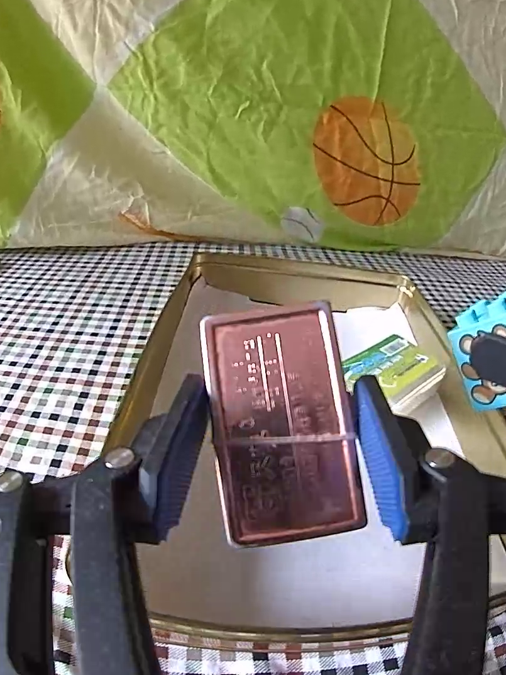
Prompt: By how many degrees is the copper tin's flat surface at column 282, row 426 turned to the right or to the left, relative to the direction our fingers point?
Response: Left by 1°

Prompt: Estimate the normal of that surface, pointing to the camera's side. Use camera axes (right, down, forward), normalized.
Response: (-0.07, -0.25, -0.97)

